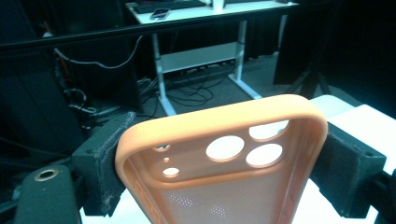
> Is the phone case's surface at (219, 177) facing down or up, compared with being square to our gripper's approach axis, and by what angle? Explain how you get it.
Normal (right, down, forward): x=0.06, y=0.59, z=-0.81
Fingers: x=0.00, y=-0.30, z=0.95
Result: down by 18°
